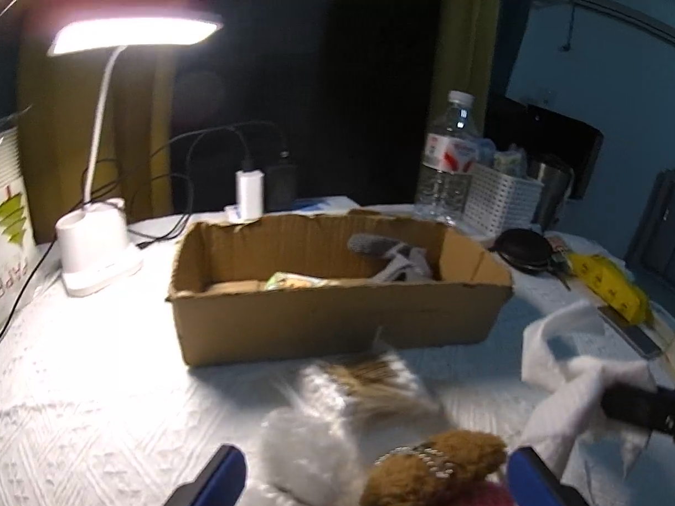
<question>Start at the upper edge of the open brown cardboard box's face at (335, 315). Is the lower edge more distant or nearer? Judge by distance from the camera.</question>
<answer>More distant</answer>
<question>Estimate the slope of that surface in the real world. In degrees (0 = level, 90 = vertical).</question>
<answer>82°</answer>
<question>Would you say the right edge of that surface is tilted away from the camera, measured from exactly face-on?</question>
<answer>Yep</answer>
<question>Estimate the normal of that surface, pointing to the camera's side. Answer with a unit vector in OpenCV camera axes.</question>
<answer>x=0.19, y=0.57, z=-0.80</answer>
